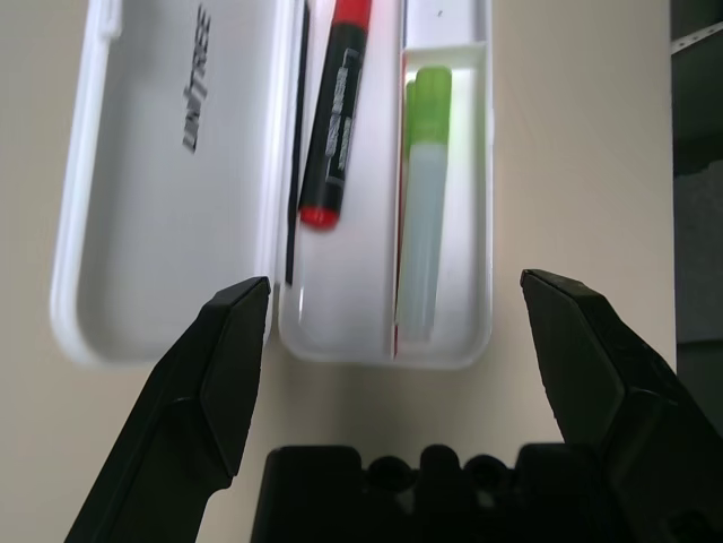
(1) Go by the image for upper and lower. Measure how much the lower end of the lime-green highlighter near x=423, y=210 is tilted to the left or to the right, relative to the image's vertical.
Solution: Left by 5°
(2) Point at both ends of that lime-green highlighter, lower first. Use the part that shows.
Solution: x=412, y=341 and x=434, y=67
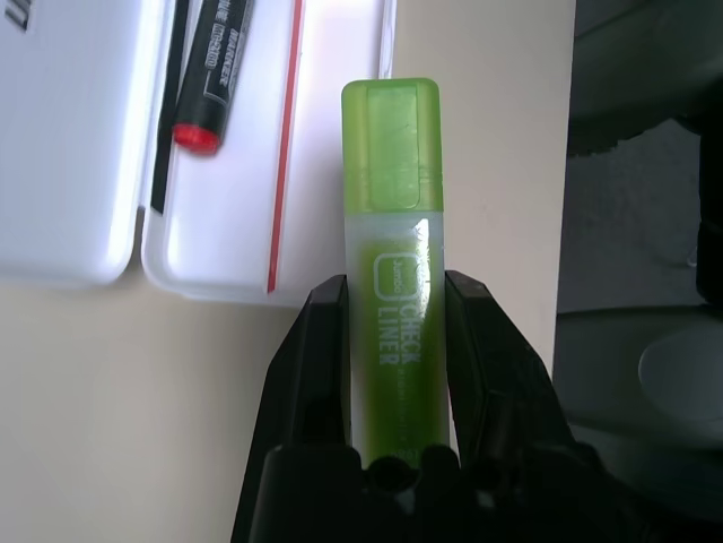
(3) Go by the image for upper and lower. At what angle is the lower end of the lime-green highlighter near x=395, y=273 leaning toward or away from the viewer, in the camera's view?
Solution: Away by 2°
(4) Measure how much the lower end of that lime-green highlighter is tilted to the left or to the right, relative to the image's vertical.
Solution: Right by 3°
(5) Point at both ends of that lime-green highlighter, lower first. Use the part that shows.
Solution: x=404, y=466 and x=386, y=79
